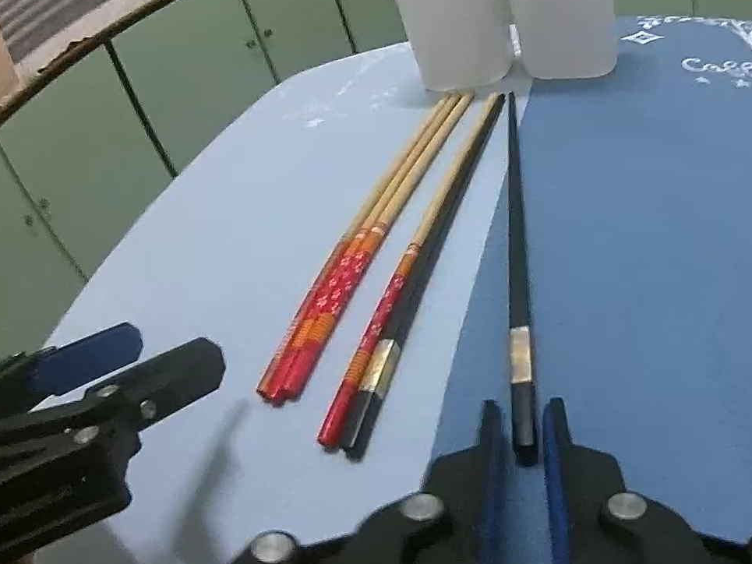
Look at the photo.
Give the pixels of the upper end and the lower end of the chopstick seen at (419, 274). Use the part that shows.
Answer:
(502, 95) and (347, 458)
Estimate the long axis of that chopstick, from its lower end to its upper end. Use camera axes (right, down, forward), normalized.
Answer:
(0.35, -0.71, 0.61)
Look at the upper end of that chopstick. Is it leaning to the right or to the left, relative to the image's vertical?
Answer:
Right
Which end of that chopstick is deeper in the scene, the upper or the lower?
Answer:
Upper
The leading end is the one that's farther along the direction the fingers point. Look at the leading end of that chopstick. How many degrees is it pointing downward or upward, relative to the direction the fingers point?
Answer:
33° up
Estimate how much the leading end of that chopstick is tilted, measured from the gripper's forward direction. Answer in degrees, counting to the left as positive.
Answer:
-11
